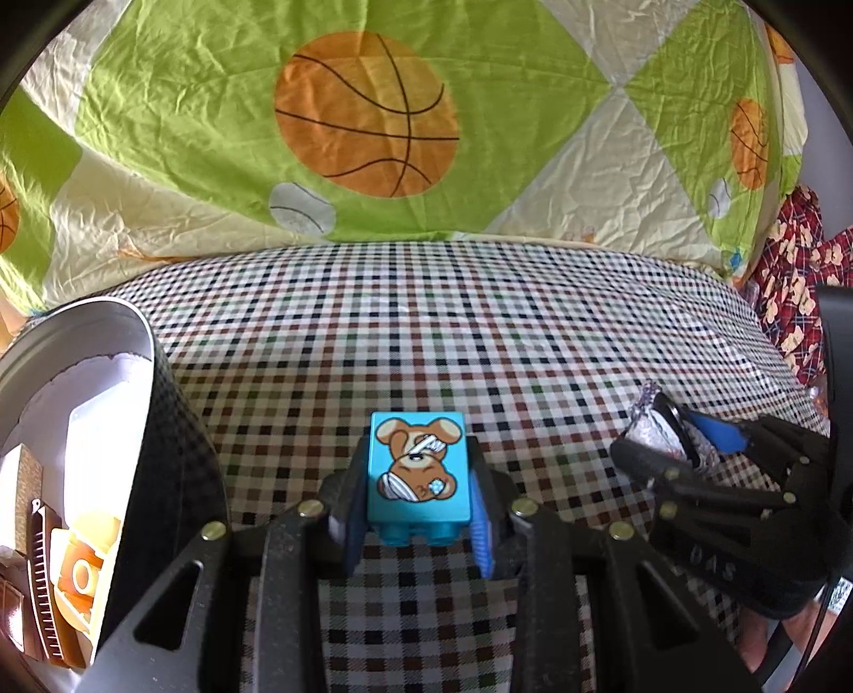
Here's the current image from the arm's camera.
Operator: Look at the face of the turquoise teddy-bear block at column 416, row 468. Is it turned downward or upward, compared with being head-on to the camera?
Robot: upward
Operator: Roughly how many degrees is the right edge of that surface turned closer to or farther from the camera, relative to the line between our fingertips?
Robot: 0°
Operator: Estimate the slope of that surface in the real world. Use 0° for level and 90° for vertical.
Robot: 9°
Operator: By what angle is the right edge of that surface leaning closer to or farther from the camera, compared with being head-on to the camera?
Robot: 1° farther from the camera
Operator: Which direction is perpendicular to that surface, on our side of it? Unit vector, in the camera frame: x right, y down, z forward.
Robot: [0.03, -0.63, -0.78]
